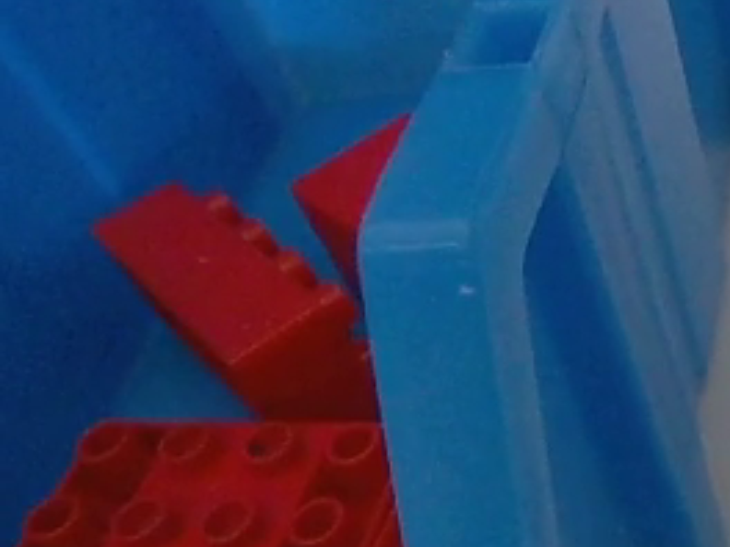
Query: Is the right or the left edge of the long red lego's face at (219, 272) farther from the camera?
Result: the left edge
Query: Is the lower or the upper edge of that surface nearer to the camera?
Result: the lower edge
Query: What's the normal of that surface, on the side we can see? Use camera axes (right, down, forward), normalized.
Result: (-0.39, -0.69, -0.61)
